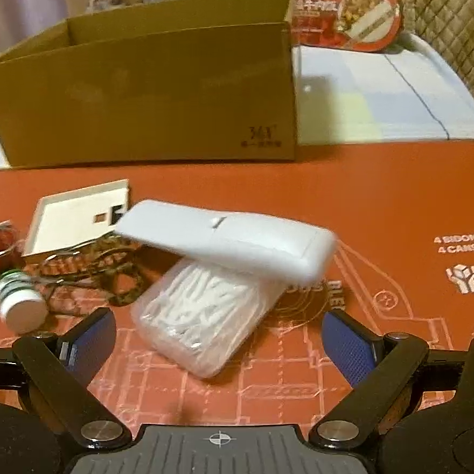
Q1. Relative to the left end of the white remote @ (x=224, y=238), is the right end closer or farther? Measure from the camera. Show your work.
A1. Ends: right (x=332, y=259); left (x=117, y=216)
Axis, left to right (right, down, forward): x=0.84, y=0.16, z=-0.52
Result: closer

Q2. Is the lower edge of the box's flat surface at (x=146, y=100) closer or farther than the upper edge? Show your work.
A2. Normal (right, down, forward): x=-0.15, y=0.69, z=-0.70
Result: farther

